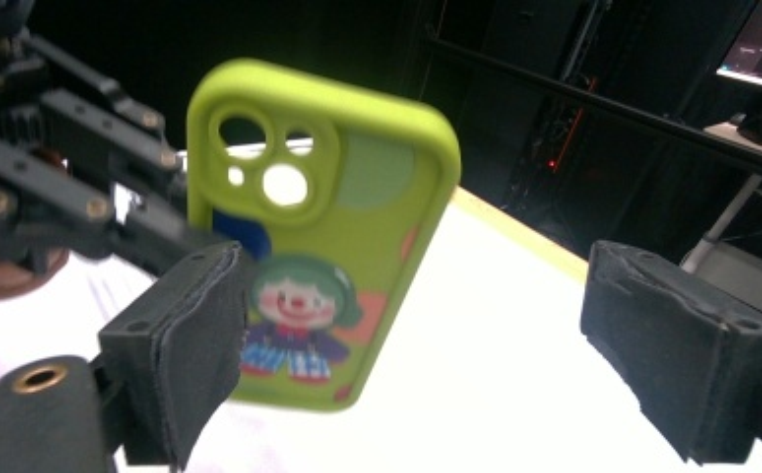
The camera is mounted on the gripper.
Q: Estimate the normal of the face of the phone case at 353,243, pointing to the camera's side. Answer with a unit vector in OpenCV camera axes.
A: x=-0.04, y=0.55, z=-0.83
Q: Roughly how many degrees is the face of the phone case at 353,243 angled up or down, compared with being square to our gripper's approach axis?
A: 16 degrees down
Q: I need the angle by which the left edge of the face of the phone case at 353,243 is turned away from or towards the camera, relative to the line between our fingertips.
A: 3 degrees away
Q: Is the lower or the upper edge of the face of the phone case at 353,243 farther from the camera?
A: Lower
